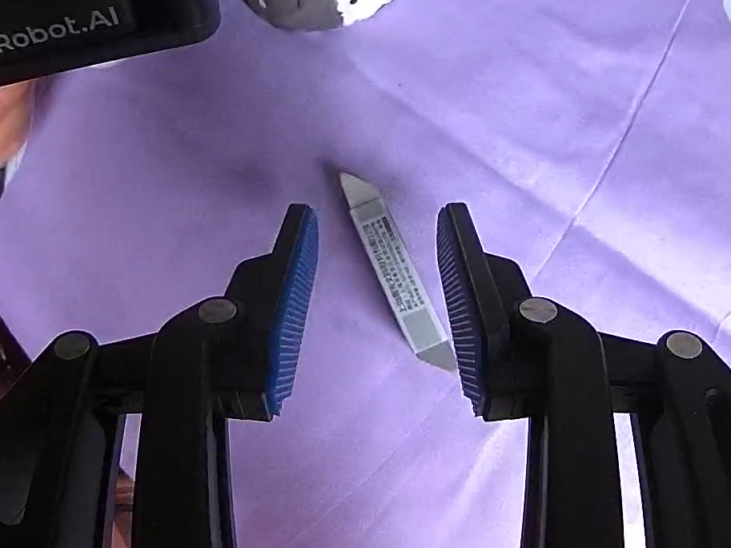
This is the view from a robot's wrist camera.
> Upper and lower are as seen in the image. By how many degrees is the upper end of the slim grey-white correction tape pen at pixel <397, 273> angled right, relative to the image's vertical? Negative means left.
-25
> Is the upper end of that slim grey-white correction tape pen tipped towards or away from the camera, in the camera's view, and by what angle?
3 degrees away from the camera
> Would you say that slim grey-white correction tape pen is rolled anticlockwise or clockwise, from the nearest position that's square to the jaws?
anticlockwise
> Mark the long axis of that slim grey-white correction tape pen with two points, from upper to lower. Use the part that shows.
<348, 169> and <447, 376>
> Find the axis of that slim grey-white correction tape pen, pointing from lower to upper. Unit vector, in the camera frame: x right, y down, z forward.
[-0.41, -0.91, 0.08]
